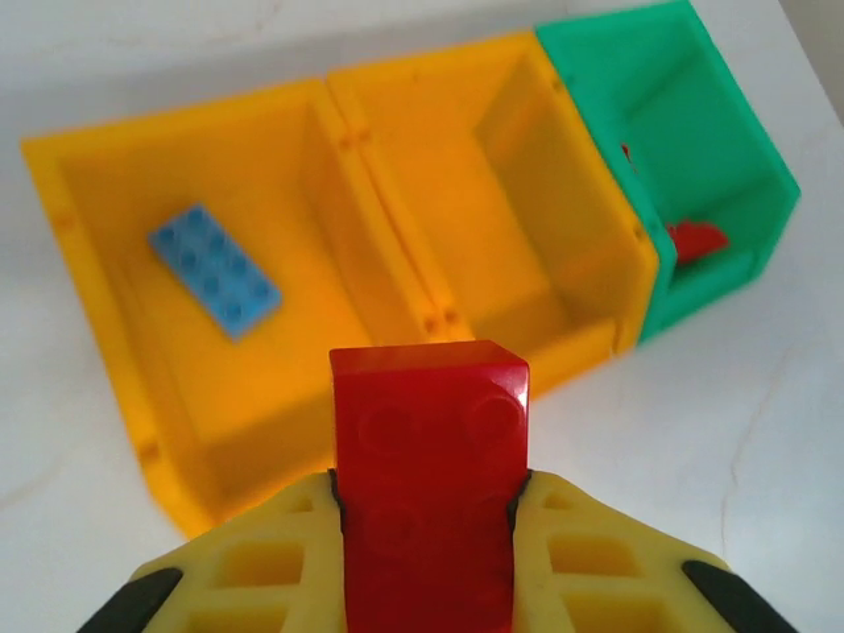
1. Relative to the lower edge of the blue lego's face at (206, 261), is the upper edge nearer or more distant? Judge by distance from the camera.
More distant
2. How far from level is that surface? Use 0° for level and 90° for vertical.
4°
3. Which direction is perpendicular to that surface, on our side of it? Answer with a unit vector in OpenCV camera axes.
(0.25, -0.20, -0.95)
